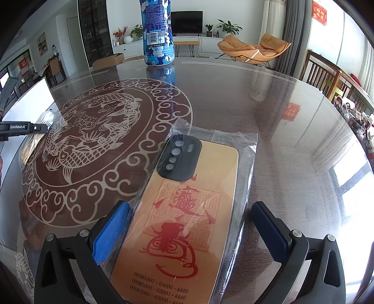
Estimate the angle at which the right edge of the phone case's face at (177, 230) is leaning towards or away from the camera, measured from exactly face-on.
Towards the camera by 3°.
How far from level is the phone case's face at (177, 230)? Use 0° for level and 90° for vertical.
2°.
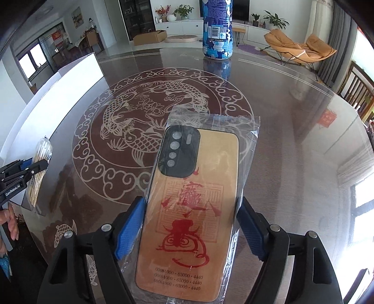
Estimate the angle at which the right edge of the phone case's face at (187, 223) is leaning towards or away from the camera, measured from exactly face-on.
Towards the camera by 2°.
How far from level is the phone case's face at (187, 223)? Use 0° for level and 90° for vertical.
5°.
